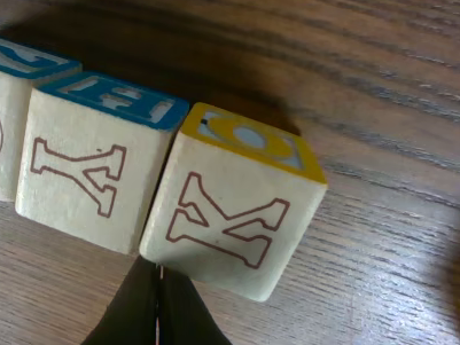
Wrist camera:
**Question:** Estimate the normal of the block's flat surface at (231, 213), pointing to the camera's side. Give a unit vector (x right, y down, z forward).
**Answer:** (0.02, 0.35, -0.94)

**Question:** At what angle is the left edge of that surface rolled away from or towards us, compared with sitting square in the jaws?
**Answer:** 9 degrees away

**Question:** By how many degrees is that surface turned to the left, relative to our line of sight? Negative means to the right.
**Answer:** -1

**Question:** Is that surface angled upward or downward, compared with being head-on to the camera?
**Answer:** down

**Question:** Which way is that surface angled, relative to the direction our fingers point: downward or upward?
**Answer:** up

